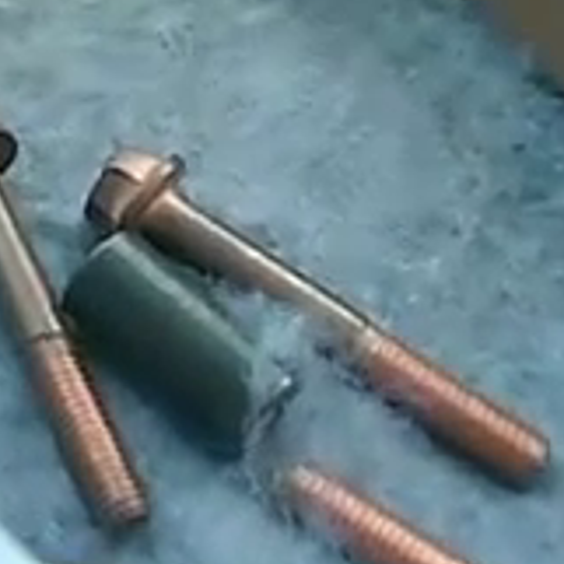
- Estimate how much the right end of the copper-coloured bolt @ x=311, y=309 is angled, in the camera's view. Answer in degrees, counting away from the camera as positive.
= -1
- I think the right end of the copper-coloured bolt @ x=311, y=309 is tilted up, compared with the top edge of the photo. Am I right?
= no
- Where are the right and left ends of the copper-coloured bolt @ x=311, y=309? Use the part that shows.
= x=545, y=470 and x=104, y=167
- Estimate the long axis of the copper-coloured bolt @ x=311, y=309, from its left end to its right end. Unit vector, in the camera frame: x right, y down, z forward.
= [0.81, 0.58, -0.04]
